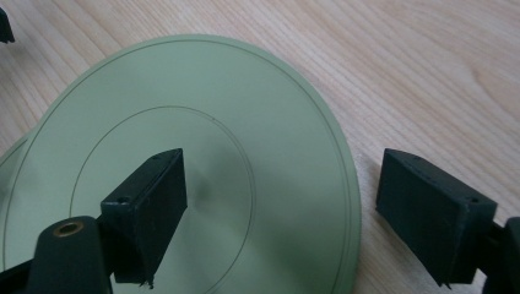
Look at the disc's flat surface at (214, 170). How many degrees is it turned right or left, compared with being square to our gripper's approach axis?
left by 13 deg
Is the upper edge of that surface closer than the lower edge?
no
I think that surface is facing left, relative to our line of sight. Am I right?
yes
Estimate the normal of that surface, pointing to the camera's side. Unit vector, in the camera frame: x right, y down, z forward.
(-0.18, -0.23, -0.96)
